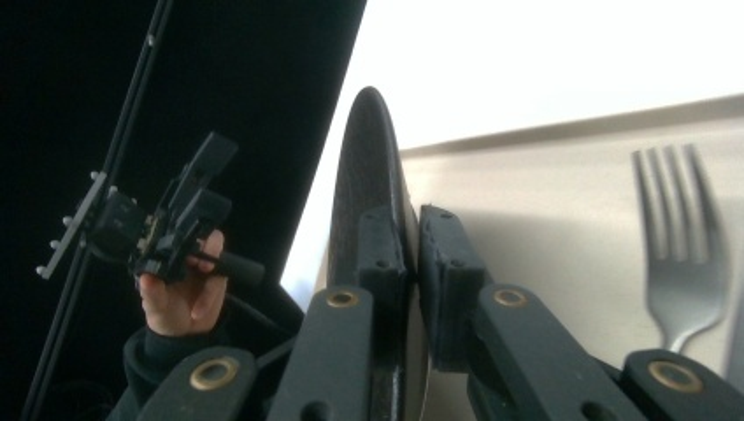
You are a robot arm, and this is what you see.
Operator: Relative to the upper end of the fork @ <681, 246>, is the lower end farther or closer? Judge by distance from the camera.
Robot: closer
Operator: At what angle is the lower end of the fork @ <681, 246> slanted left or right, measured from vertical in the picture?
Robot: right by 6°
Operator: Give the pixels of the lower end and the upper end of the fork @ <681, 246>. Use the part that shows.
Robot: <692, 353> and <671, 145>
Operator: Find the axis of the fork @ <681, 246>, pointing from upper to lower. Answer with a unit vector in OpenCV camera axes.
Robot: [-0.15, 0.94, -0.30]
